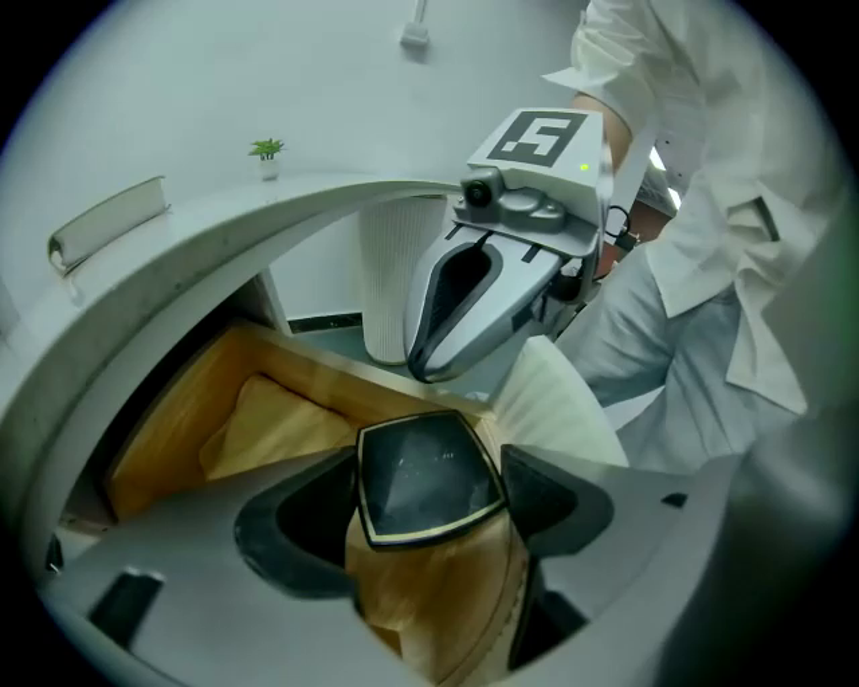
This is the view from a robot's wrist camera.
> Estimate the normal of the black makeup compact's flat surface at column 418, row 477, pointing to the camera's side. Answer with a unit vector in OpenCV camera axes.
x=-0.05, y=-0.83, z=-0.56
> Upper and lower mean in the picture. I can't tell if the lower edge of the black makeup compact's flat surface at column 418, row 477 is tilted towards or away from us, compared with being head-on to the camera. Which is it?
Towards us.
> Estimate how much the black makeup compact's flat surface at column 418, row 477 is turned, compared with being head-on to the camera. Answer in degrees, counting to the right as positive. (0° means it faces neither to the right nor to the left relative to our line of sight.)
-5
